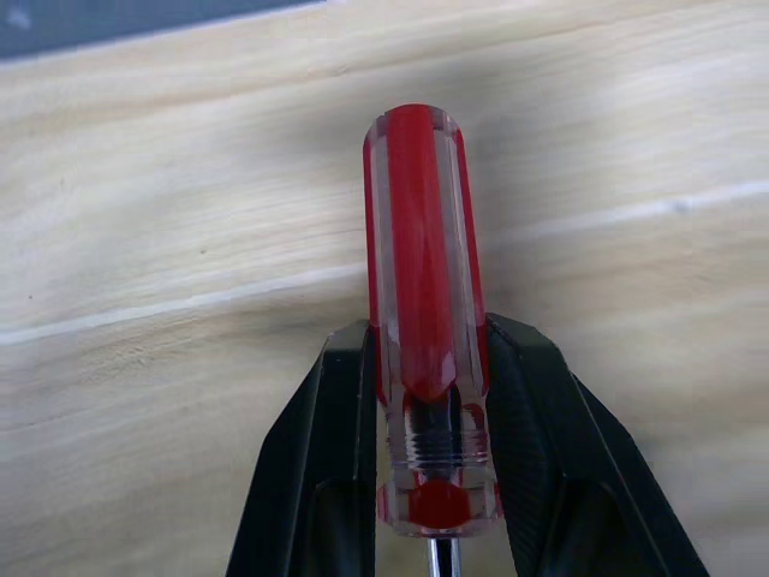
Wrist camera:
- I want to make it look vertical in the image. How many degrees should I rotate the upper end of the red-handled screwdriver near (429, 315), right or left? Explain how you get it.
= Ends: upper (411, 104); lower (447, 536)
Result: Turn it 5 degrees right
